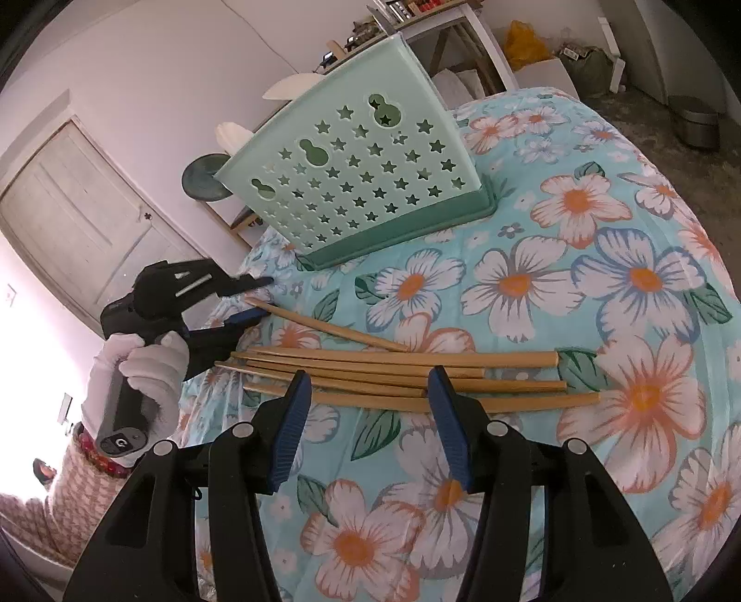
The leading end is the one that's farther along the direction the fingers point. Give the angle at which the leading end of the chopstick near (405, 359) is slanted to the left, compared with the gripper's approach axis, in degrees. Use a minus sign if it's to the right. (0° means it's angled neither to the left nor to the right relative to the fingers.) 55
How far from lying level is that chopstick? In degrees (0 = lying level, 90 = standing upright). 1°
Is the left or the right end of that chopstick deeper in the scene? left
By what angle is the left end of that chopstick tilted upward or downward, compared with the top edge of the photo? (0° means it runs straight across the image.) 2° up
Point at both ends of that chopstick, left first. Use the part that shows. (251, 348) and (558, 359)
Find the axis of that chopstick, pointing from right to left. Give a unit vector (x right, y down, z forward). (-0.81, 0.08, 0.58)
